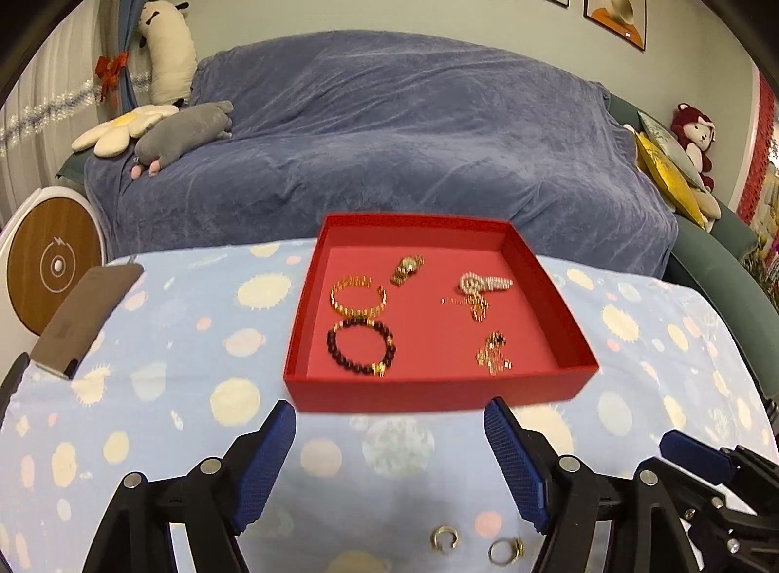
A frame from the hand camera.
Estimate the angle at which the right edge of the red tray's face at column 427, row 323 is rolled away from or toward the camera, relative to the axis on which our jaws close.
Away by 2°
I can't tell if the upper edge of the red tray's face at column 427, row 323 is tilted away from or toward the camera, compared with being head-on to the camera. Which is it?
Away
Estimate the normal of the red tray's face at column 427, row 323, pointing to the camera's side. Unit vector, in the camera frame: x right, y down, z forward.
(0.05, -0.77, -0.63)
